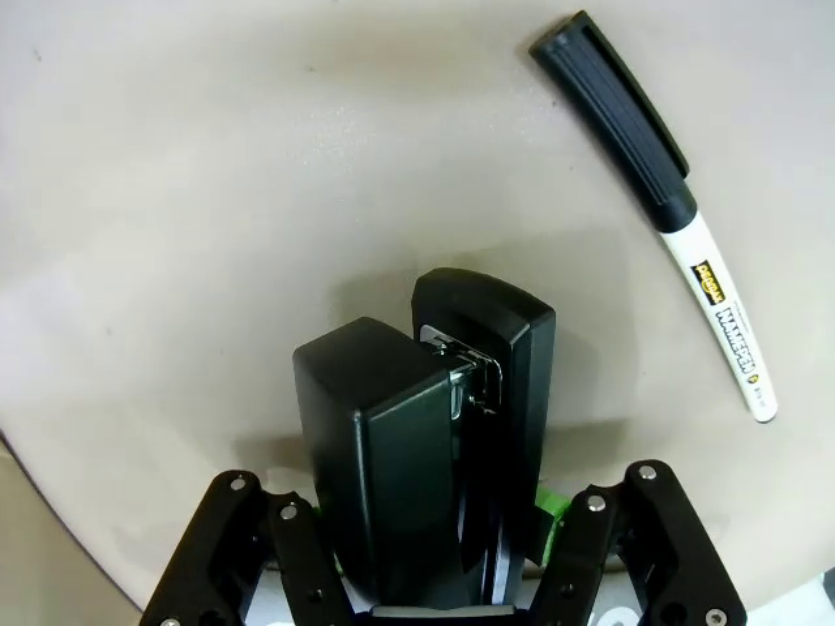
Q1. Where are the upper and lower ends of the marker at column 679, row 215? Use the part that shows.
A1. column 558, row 25 and column 764, row 423

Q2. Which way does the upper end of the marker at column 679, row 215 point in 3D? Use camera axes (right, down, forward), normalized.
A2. [-0.66, -0.63, -0.40]

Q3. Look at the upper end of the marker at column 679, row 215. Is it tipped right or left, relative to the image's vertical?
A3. Left.

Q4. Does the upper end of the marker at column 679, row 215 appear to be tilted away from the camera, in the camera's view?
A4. No.

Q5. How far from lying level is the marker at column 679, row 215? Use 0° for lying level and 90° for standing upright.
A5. 3 degrees.

